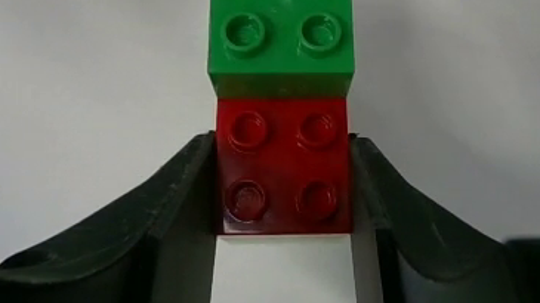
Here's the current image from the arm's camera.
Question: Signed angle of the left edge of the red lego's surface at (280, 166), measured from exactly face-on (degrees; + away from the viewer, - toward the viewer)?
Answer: 2

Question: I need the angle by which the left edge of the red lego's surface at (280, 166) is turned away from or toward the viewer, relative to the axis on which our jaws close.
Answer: 1 deg toward

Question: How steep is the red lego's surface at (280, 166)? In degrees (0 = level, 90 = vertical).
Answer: 21 deg

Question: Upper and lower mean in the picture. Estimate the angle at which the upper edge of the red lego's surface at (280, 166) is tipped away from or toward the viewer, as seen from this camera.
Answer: 4 deg away

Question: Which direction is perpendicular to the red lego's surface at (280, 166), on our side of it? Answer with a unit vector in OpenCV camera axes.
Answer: [-0.06, -0.10, -0.99]

